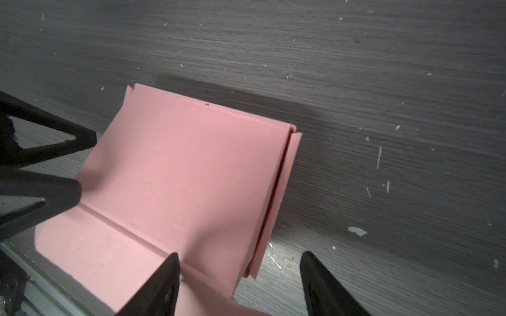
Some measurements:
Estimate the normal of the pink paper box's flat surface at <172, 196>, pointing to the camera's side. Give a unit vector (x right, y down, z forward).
(-0.11, -0.38, -0.92)
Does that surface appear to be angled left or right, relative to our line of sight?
Left.
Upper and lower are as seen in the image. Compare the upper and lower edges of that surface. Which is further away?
Upper.
